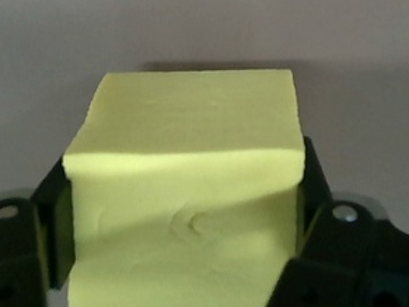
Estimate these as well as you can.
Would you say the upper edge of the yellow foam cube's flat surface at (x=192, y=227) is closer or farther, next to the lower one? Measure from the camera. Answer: Closer
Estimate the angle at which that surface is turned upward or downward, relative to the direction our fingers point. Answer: Downward by 2 degrees
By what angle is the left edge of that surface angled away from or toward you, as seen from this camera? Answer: Away from me by 3 degrees
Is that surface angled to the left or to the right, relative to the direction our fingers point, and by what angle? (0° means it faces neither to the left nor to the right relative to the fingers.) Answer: To the right by 1 degree
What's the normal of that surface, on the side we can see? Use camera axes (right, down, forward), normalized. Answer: x=-0.02, y=0.42, z=-0.91
